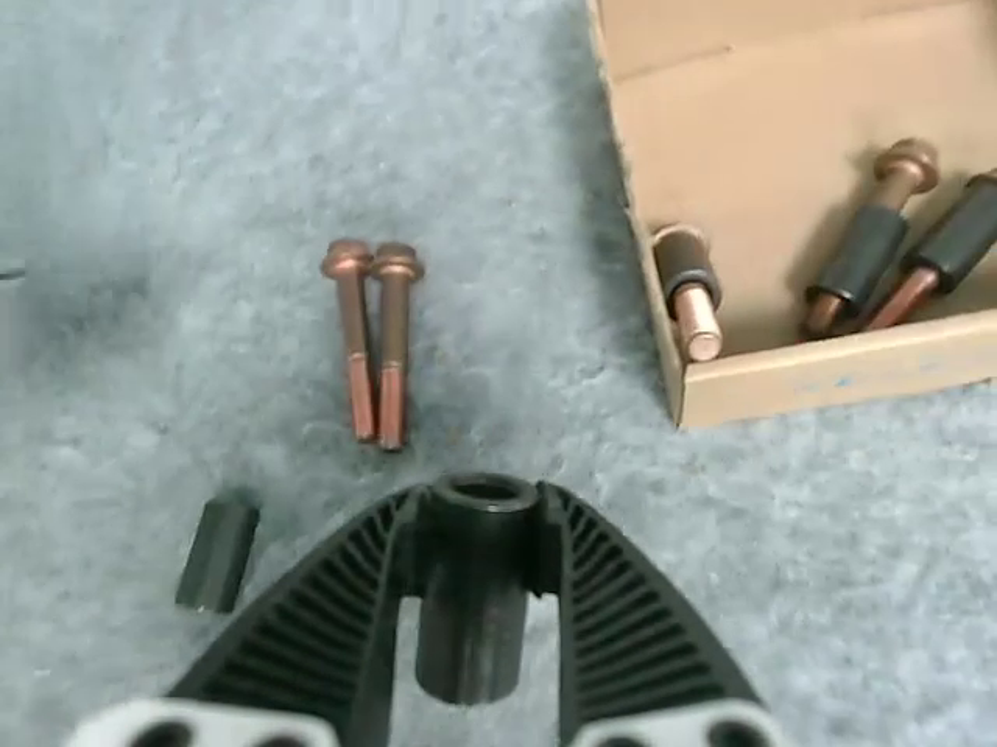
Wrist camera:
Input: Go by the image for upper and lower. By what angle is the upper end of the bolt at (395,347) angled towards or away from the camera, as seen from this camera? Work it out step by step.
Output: Ends: upper (398,243); lower (391,450)
Axis, lower to upper (right, down, forward): x=-0.02, y=-0.93, z=0.37
Result: away from the camera by 24 deg
